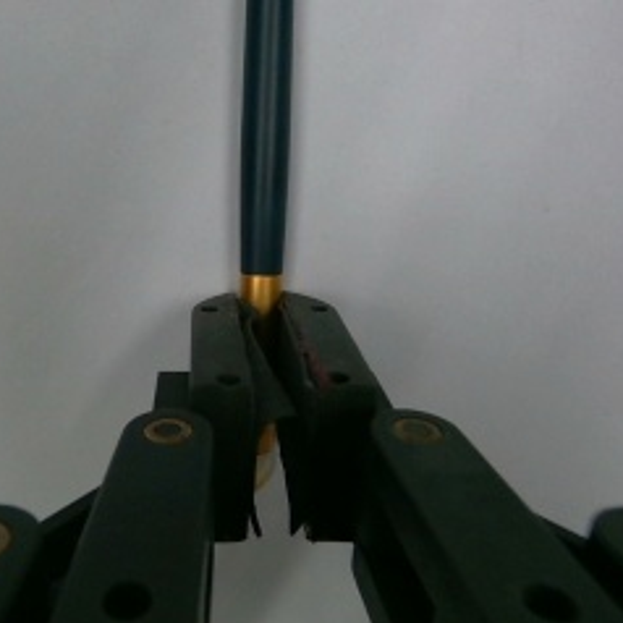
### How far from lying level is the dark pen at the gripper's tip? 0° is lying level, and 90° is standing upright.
1°

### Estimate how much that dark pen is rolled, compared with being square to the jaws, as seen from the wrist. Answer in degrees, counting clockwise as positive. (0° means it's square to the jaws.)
0

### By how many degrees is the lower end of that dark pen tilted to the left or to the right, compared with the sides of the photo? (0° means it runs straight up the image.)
2° to the left

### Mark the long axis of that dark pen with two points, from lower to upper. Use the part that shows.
(259, 315) and (270, 1)

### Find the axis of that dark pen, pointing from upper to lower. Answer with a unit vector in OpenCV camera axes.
[-0.06, 0.96, 0.27]

